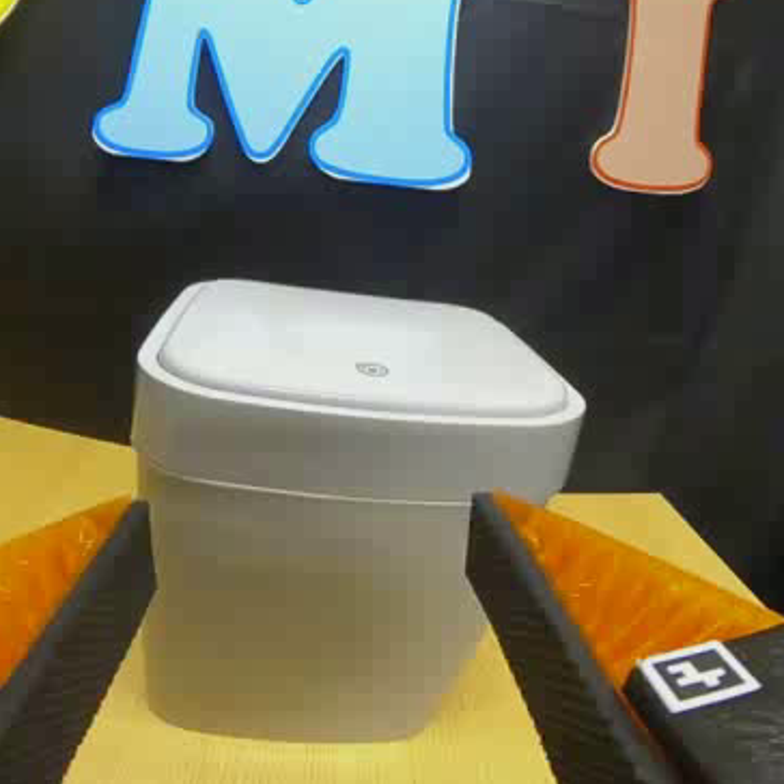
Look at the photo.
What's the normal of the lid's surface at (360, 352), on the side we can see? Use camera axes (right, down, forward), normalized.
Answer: [0.17, -0.91, -0.37]
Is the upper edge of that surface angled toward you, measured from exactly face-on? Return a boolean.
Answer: False
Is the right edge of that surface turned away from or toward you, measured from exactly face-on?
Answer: Away.
